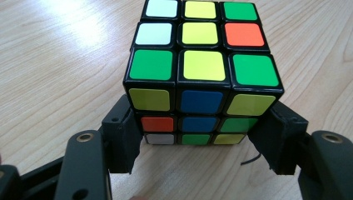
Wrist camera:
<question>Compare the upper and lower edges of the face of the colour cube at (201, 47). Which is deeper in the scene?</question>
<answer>the upper edge</answer>
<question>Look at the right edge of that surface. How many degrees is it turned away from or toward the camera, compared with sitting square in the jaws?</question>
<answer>away from the camera by 1 degree</answer>
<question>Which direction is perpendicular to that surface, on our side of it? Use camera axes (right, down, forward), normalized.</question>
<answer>x=0.03, y=-0.48, z=-0.88</answer>
